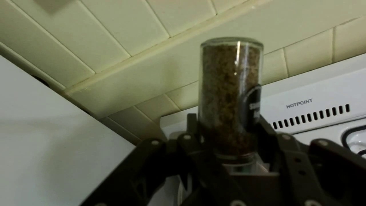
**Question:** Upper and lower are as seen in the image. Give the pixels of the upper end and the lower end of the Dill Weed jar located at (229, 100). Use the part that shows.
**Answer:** (232, 37) and (227, 163)

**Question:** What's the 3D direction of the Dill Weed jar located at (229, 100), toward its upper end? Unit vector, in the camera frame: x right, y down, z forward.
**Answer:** x=0.02, y=-1.00, z=-0.10

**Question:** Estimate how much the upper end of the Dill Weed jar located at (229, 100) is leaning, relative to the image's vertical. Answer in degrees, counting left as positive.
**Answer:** -2

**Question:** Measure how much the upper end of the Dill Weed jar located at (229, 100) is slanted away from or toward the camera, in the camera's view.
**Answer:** 5° toward

